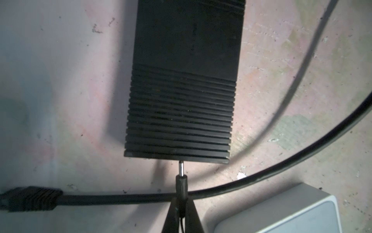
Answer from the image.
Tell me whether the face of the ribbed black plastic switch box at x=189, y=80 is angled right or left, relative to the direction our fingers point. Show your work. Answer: Normal (right, down, forward): x=0.19, y=-0.05, z=-0.98
Fingers: x=-0.05, y=-0.38, z=0.92
Result: right
